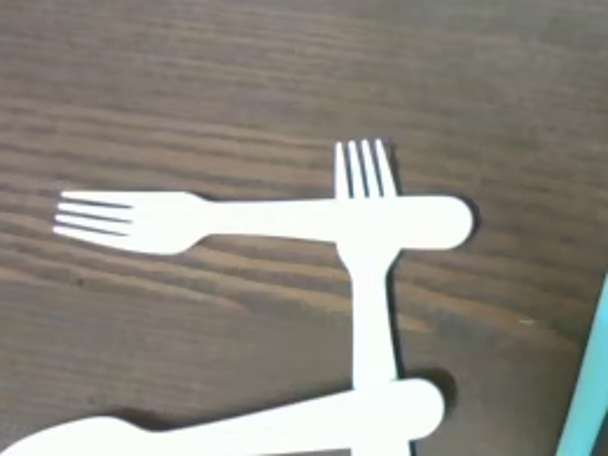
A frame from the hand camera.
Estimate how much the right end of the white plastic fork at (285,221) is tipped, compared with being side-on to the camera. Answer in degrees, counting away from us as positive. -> -27
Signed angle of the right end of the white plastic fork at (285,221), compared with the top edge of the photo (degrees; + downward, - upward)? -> 0
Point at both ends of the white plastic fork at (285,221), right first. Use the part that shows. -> (473,221) and (53,221)
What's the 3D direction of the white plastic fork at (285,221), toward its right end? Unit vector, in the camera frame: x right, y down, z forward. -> [0.91, -0.04, -0.42]
